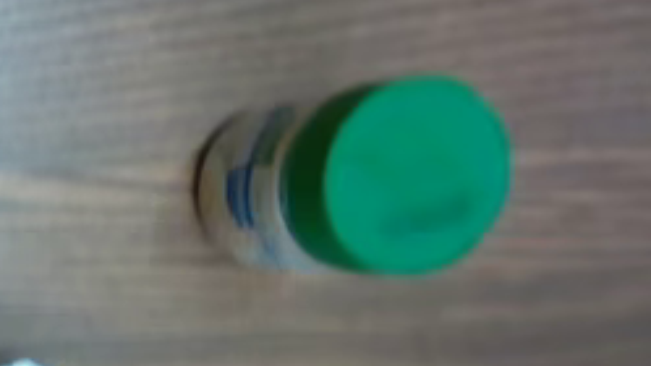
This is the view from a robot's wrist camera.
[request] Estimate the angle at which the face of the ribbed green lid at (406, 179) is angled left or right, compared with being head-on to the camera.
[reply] 39 degrees right.
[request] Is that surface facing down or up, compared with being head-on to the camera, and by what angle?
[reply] 0 degrees.
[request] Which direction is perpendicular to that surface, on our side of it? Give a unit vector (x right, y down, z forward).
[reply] [0.58, 0.00, -0.82]
